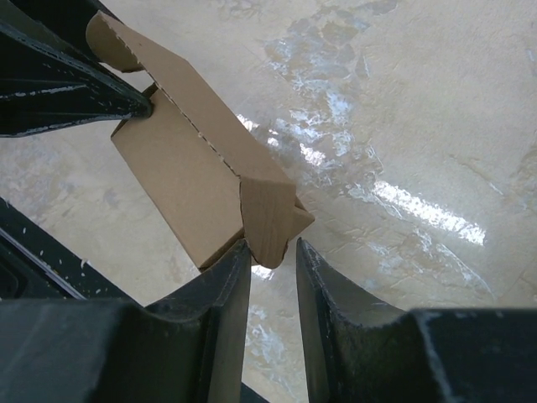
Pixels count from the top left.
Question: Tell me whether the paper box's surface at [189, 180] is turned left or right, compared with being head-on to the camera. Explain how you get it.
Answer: Normal (right, down, forward): x=-0.35, y=-0.09, z=-0.93
Result: Left.

